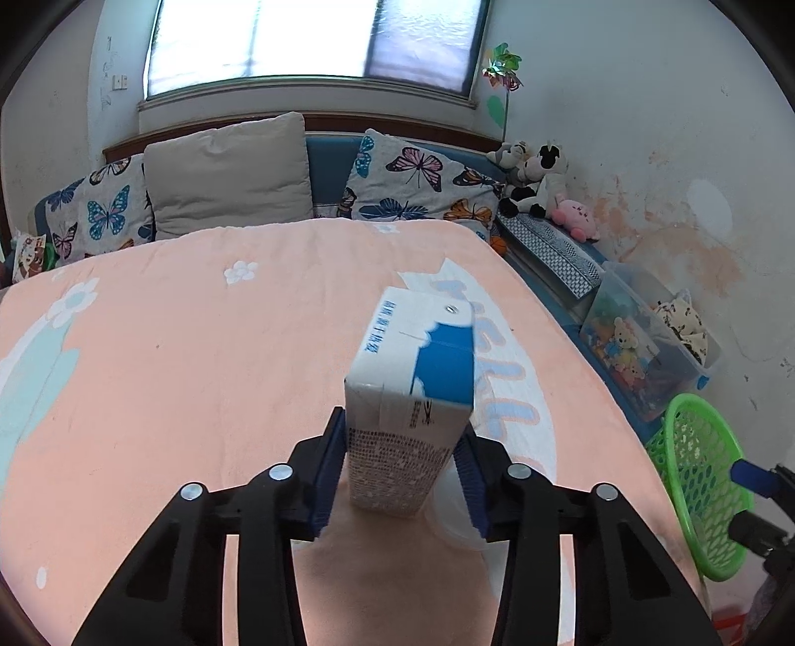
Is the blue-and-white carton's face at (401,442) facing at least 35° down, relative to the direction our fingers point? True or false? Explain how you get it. Normal (right, down, forward): (-0.14, 0.55, -0.82)
Fingers: (-0.01, -0.22, 0.98)
Result: false
